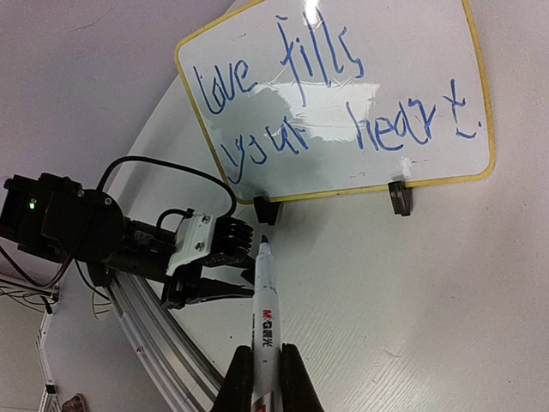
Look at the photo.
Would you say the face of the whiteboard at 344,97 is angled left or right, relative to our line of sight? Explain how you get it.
Normal (right, down, forward): [-0.42, 0.51, -0.75]
Result: left
